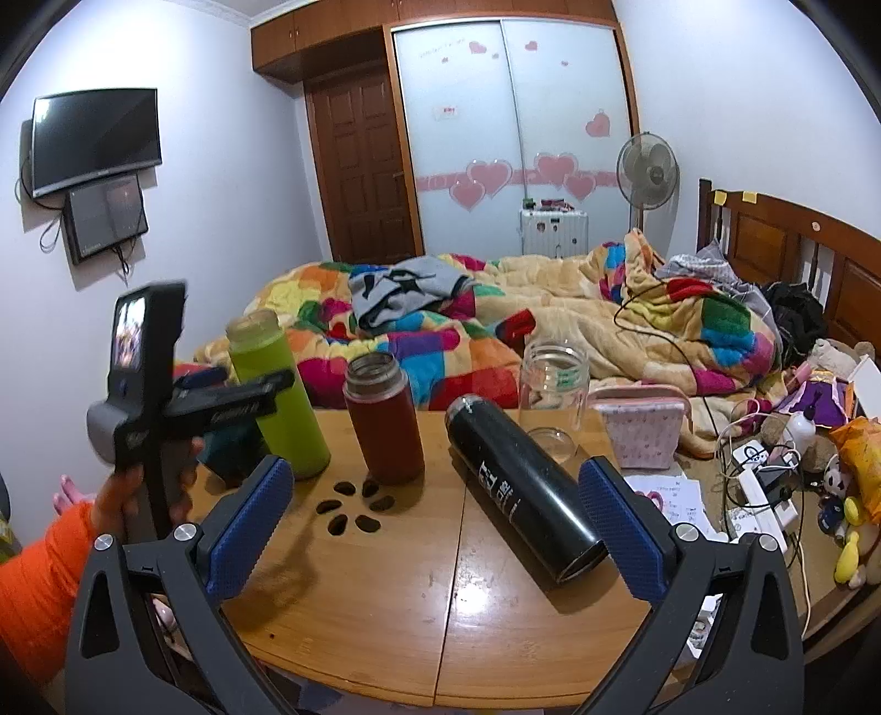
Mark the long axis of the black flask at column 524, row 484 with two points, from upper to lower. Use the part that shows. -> column 459, row 396 and column 588, row 571
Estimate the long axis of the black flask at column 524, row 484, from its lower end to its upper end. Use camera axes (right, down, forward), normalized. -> [-0.34, -0.43, 0.83]
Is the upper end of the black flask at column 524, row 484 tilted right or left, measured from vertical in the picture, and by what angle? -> 36° left
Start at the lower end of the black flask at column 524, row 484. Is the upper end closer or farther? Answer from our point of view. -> farther
